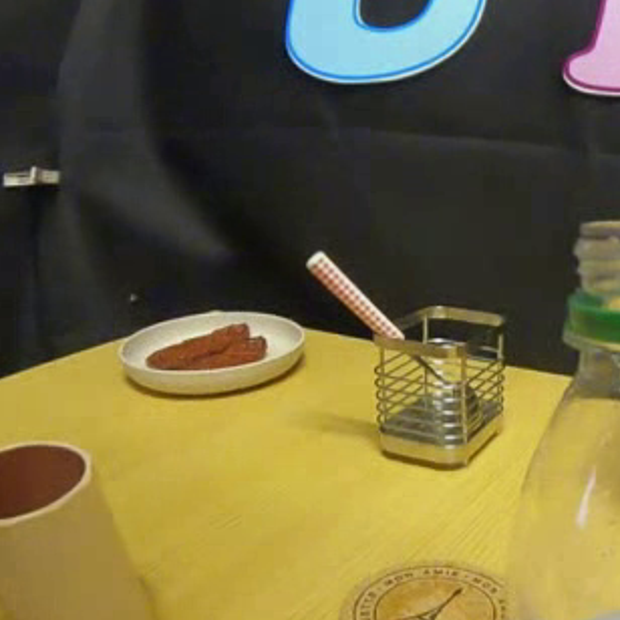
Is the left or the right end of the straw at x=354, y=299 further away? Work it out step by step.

Ends: left x=310, y=256; right x=400, y=342
Axis, right to left (right, down, forward): (-0.65, -0.63, -0.43)
Result: Right

